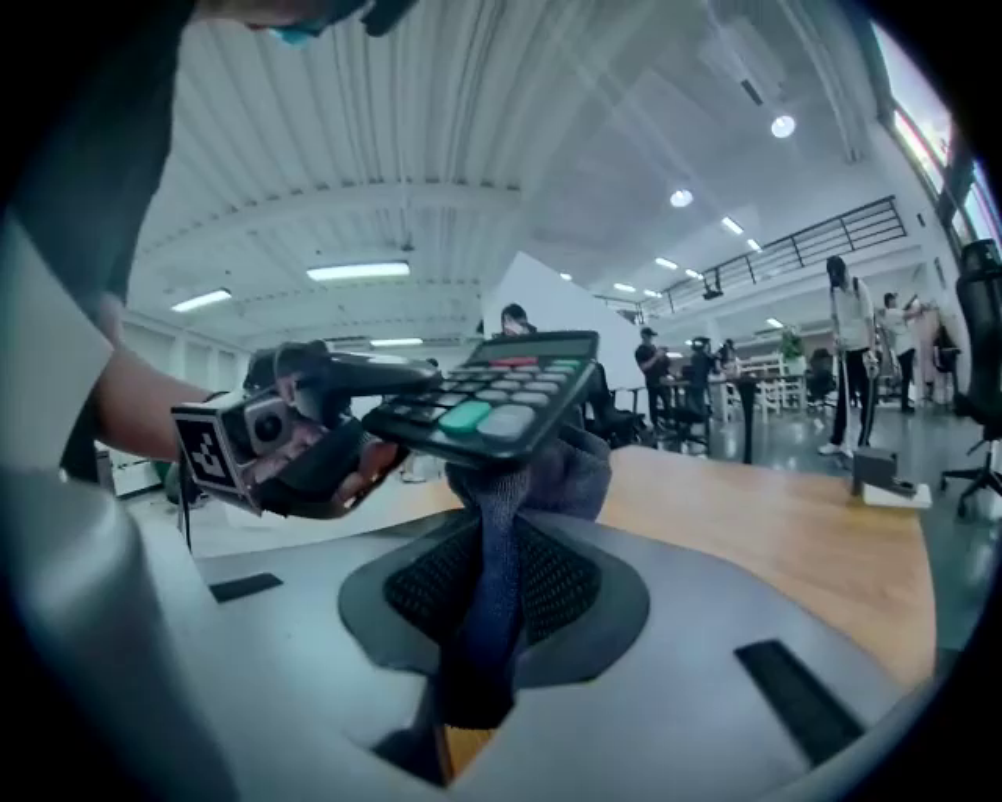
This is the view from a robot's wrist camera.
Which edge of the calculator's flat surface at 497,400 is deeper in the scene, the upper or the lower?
Upper
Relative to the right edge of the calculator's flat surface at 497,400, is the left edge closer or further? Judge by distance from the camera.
Further
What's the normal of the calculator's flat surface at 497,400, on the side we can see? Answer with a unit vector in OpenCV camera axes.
[-0.21, -0.84, -0.50]
